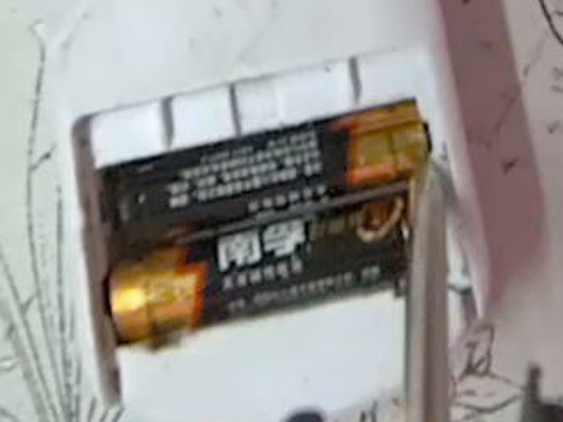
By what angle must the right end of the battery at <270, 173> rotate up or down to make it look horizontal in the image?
turn it down by 13°

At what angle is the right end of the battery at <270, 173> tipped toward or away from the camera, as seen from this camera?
toward the camera by 3°

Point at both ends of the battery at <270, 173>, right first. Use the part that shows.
<428, 136> and <103, 212>

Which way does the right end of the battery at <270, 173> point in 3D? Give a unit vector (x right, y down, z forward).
[0.98, -0.19, -0.05]

